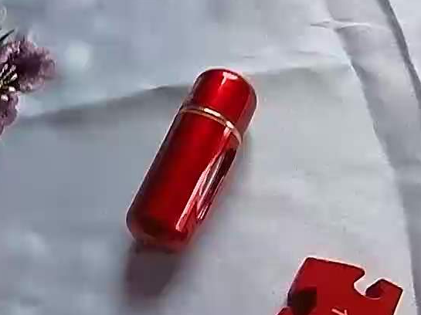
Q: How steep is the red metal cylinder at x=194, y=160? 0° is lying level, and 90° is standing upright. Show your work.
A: Ends: lower x=149, y=247; upper x=237, y=72
Axis, upper to lower (right, down, forward): x=-0.41, y=0.83, z=-0.38
Up: x=-0.02, y=-0.43, z=-0.90
Result: 0°.
